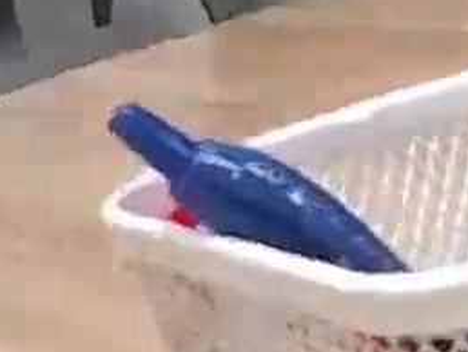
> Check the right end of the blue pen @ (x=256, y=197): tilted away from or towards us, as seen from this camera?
Towards
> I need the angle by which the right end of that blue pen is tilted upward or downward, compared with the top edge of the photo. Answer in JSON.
{"direction": "down", "degrees": 26}
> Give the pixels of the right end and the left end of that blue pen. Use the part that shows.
(x=402, y=268) and (x=106, y=123)
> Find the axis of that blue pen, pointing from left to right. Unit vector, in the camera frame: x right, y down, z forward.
(0.88, 0.44, -0.17)
